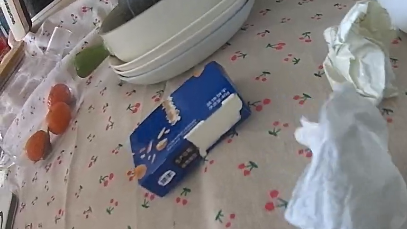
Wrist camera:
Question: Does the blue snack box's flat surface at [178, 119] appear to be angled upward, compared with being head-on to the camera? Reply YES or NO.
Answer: YES

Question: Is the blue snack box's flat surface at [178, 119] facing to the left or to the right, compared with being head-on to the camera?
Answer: Left.

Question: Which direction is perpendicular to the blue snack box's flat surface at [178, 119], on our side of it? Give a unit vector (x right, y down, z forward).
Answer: (-0.57, -0.59, -0.58)

